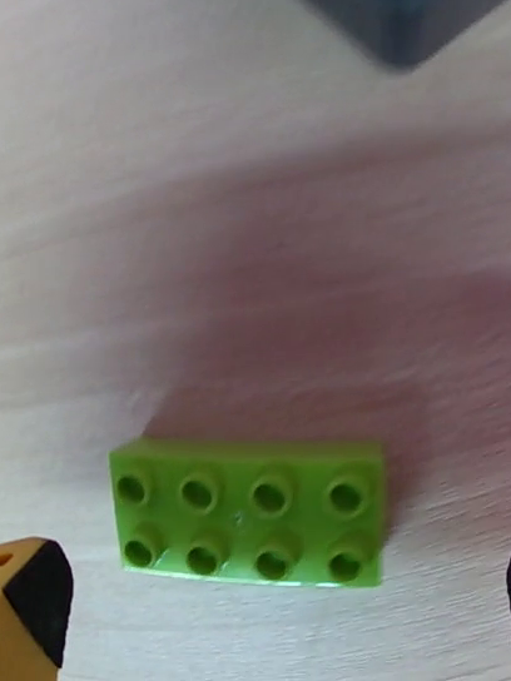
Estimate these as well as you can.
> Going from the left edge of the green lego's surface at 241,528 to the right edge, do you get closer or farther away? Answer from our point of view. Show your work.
Normal (right, down, forward): x=-0.21, y=0.03, z=-0.98
Result: Closer.
